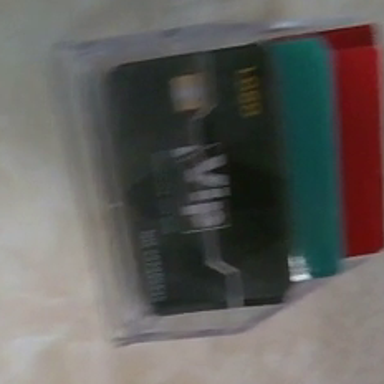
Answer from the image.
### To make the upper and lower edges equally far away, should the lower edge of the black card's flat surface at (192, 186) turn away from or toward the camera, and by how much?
turn it 6° toward the camera

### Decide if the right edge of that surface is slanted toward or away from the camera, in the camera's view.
toward the camera

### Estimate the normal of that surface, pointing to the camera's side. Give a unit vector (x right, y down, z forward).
(-0.15, 0.11, -0.98)

